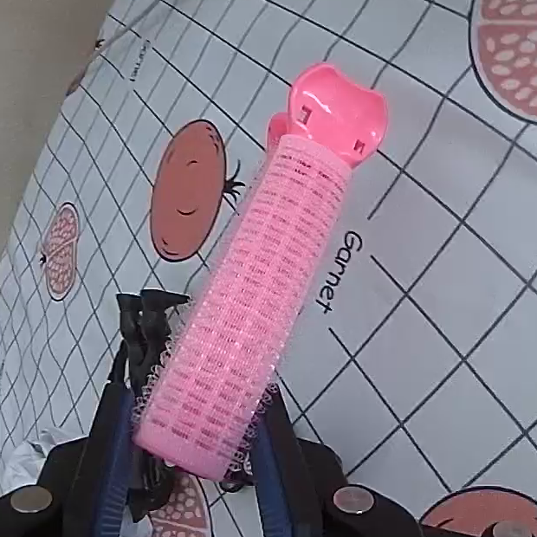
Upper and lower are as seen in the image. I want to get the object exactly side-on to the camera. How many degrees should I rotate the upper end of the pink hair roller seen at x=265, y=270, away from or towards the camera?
turn it 23 degrees towards the camera
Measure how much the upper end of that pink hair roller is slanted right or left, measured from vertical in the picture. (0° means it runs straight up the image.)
23 degrees right
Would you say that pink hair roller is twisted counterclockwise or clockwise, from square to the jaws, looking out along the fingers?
clockwise
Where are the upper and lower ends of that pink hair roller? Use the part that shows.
x=345, y=70 and x=177, y=466
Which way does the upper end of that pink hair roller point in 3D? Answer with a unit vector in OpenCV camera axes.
(0.37, -0.87, 0.34)
